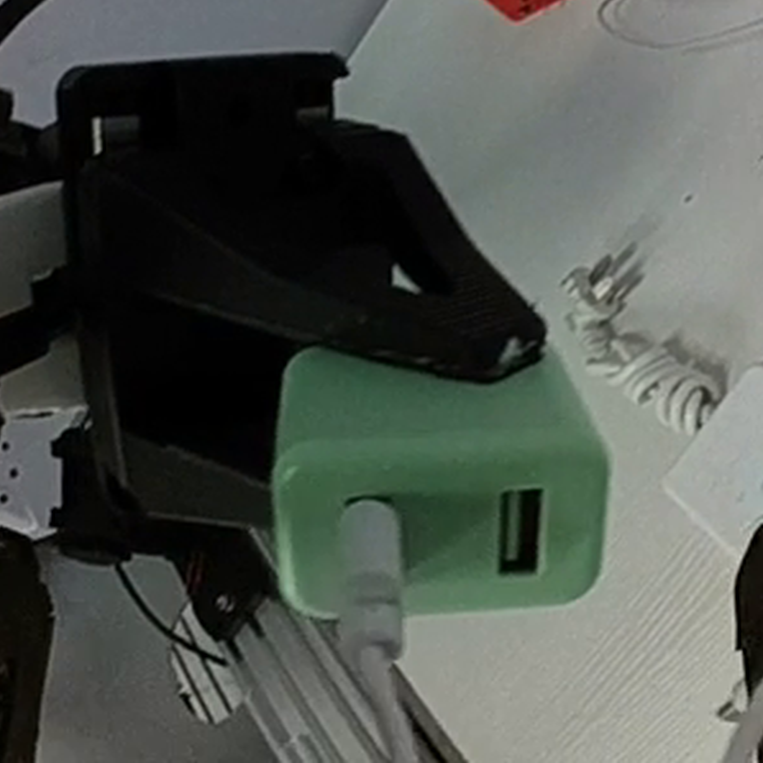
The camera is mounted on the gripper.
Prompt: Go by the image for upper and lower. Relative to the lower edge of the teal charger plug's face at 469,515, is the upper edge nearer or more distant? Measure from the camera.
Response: Nearer

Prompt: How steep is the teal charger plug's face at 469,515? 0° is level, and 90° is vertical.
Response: 53°

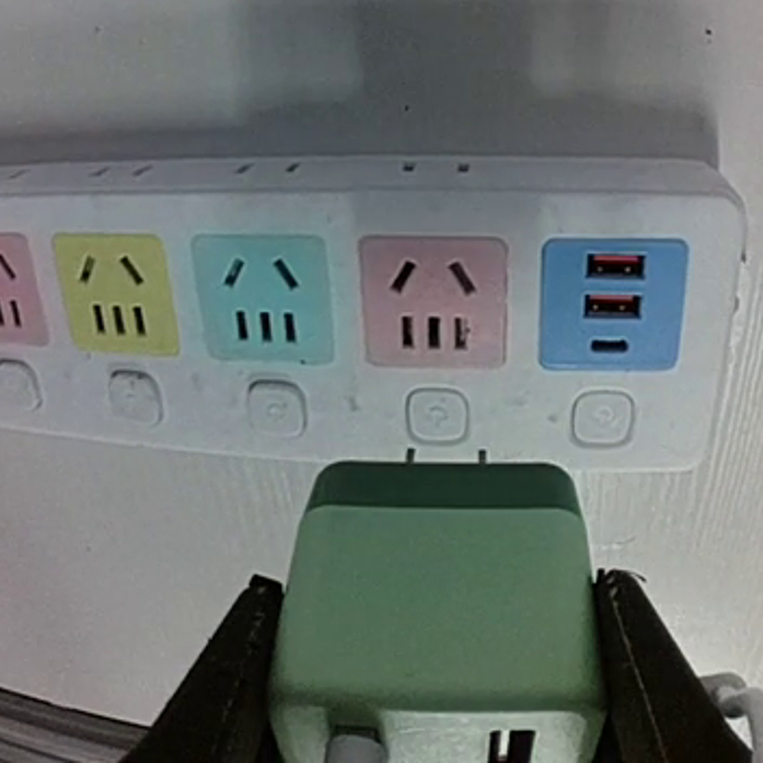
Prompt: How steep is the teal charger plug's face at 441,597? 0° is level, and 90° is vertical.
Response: 82°

